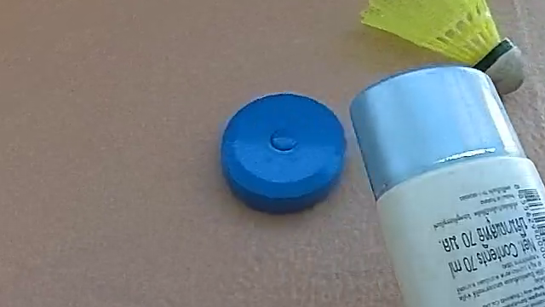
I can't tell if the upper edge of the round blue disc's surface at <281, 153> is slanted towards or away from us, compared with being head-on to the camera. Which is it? away
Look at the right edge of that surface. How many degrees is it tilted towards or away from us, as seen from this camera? away by 2 deg
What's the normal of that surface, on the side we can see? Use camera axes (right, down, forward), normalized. [0.01, -0.56, -0.83]
